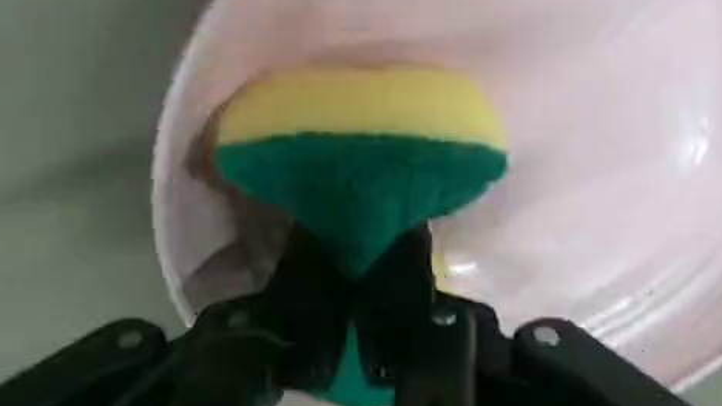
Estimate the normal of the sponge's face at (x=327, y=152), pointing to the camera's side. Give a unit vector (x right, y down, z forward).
x=-0.08, y=-0.22, z=-0.97
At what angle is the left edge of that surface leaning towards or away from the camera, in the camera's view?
Away by 8°.
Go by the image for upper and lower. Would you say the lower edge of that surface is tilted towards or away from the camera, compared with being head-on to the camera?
Towards.
